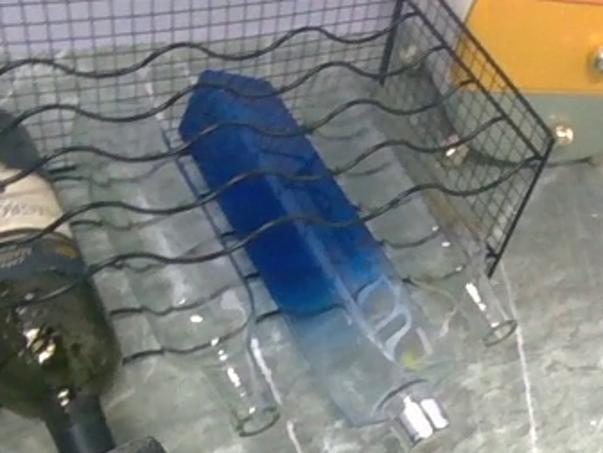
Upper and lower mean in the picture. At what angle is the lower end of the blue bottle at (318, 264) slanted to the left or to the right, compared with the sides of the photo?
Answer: 28° to the right
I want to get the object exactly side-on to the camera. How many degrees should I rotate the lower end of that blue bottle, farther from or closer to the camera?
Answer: turn it 32° farther from the camera
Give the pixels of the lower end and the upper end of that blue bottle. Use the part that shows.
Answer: (416, 444) and (212, 68)
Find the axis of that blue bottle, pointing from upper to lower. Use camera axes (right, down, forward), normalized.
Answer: (0.40, 0.74, -0.53)
